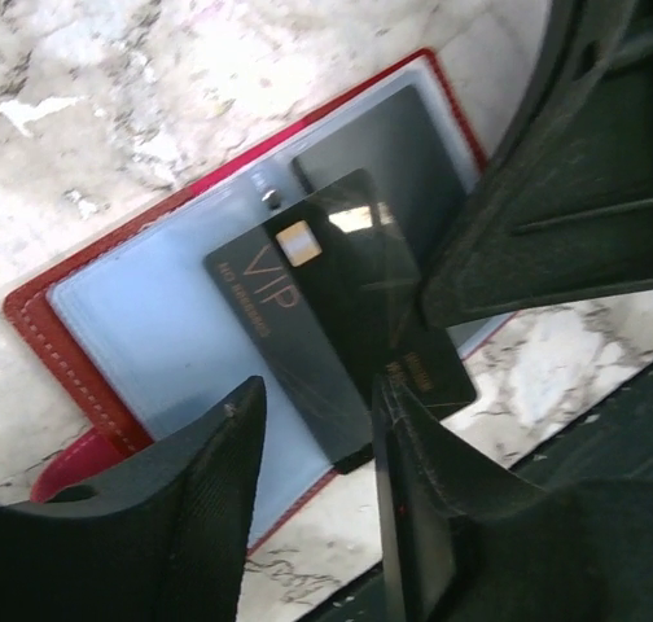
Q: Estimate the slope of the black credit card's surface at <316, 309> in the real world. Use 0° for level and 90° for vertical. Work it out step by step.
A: Normal (right, down, forward): (0.12, 0.27, -0.96)
Up: (0.45, 0.06, -0.89)
Result: 23°
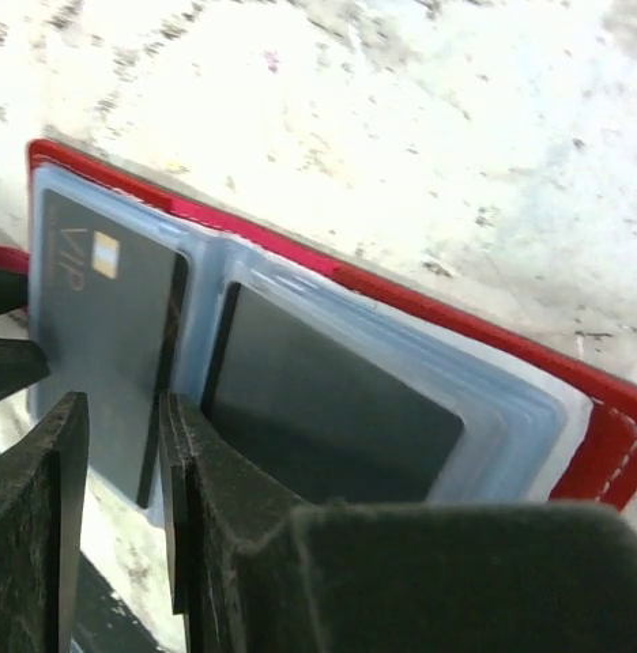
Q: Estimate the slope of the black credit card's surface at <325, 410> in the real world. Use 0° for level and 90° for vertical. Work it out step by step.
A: Normal (right, down, forward): (-0.52, 0.23, -0.82)
Up: (-0.50, 0.29, -0.81)
Result: 4°
